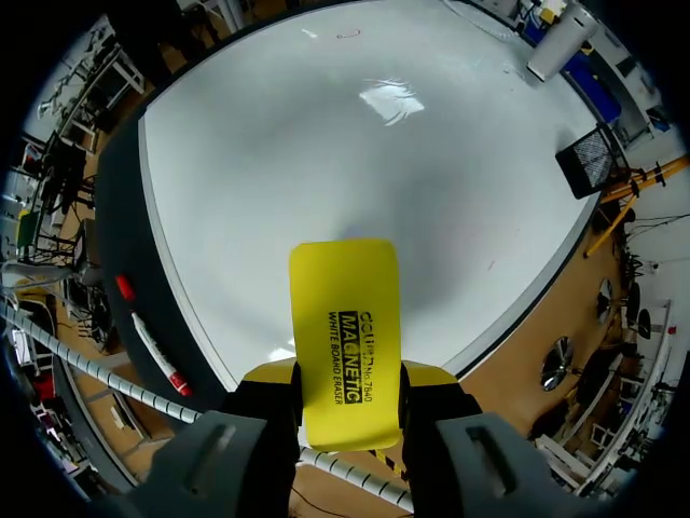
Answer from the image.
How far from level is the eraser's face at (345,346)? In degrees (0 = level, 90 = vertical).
5°.

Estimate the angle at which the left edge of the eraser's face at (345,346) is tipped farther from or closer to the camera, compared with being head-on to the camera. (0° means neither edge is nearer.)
1° closer.

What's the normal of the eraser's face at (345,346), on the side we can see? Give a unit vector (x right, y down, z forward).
(0.01, -0.16, -0.99)

